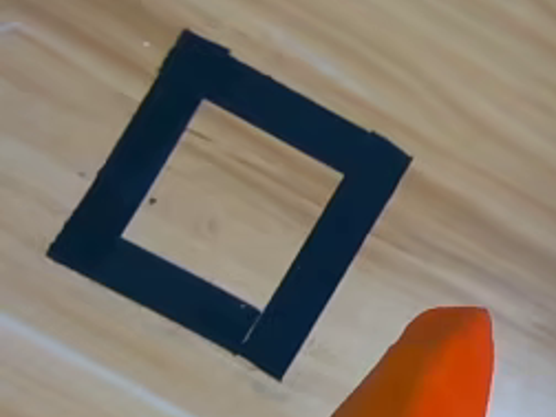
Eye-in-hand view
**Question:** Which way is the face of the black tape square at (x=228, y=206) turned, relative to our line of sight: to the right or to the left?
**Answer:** To the left.

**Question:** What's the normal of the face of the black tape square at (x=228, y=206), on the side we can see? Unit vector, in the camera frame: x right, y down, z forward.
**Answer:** (-0.37, -0.11, -0.92)

